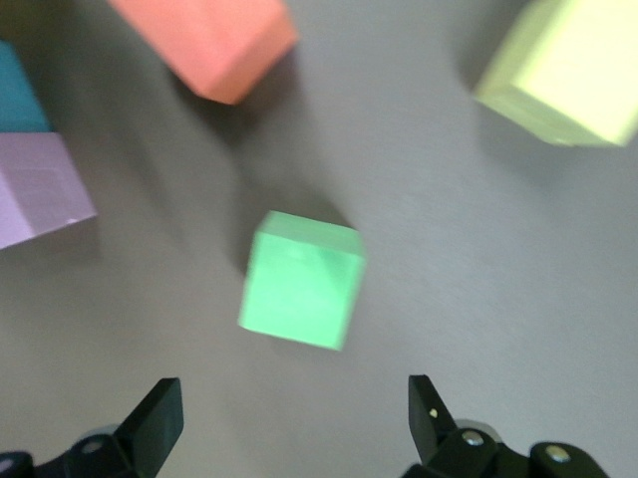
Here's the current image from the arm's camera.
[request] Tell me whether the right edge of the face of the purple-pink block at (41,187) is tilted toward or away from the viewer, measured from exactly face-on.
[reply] Away.
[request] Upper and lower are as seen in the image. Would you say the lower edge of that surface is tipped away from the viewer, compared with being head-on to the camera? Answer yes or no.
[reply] No.
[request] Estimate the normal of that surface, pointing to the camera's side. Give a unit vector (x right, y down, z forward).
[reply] x=0.95, y=-0.29, z=-0.08
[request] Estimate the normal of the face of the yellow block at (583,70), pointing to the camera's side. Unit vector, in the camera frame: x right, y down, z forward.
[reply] x=-0.08, y=0.29, z=-0.95
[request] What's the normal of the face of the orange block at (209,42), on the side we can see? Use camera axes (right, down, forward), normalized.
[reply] x=-0.04, y=0.30, z=-0.95
